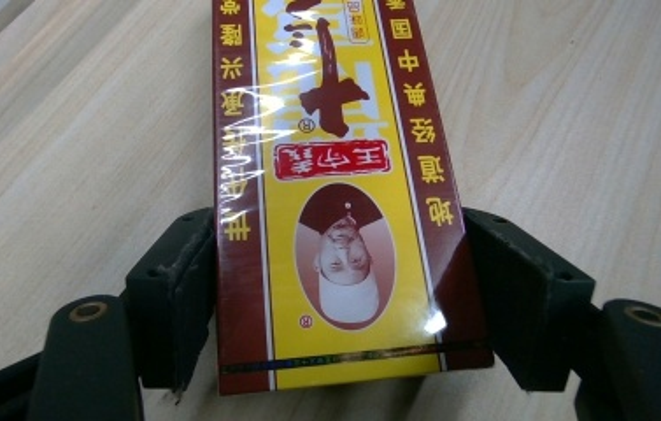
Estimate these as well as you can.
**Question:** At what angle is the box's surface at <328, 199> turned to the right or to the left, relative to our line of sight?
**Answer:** Right by 5 degrees.

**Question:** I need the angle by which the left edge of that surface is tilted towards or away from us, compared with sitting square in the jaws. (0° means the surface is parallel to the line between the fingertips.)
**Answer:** Towards by 1 degree.

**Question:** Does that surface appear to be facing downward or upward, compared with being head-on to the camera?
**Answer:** Up.

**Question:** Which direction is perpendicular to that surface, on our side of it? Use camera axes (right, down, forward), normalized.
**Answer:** (0.08, -0.28, -0.96)

